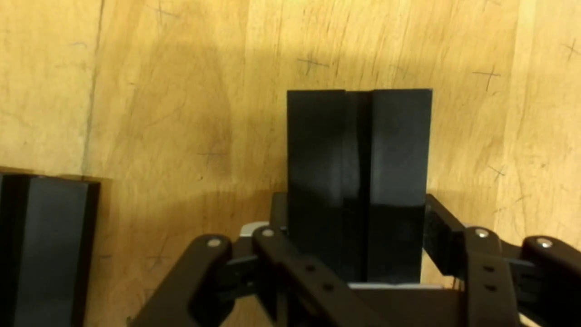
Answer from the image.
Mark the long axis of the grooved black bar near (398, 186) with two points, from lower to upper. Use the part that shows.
(391, 284) and (405, 89)
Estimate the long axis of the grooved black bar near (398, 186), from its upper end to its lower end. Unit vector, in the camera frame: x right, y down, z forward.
[-0.03, 0.99, 0.12]
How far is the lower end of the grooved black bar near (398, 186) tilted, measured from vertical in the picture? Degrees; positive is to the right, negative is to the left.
-4
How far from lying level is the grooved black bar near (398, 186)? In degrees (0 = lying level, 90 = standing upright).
6 deg
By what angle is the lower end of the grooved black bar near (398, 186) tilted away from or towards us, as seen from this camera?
11 deg away
